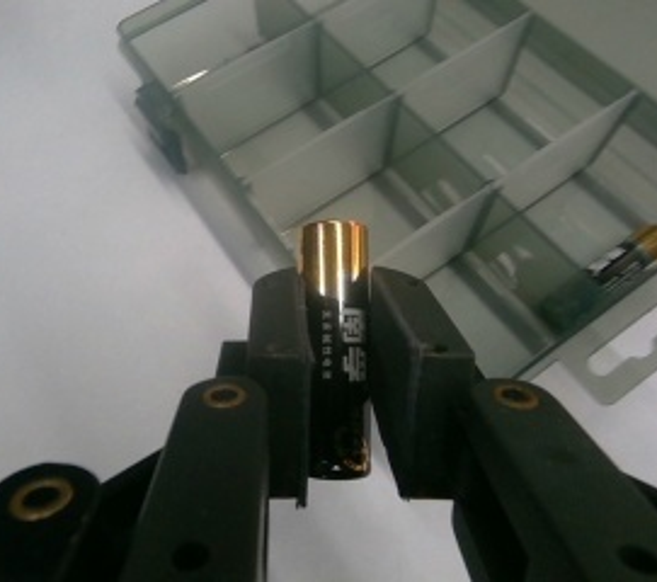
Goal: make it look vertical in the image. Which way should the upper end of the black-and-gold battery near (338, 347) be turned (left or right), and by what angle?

Turn it 2 degrees right

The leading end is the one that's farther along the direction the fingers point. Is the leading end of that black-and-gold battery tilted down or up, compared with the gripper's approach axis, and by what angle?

59 degrees up

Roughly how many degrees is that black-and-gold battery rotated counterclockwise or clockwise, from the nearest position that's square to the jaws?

1 degree counterclockwise

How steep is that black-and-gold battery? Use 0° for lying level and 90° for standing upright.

10 degrees

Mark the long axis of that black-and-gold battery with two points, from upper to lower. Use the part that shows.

(334, 221) and (343, 479)

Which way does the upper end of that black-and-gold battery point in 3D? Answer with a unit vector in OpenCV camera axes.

(-0.03, -0.97, 0.23)

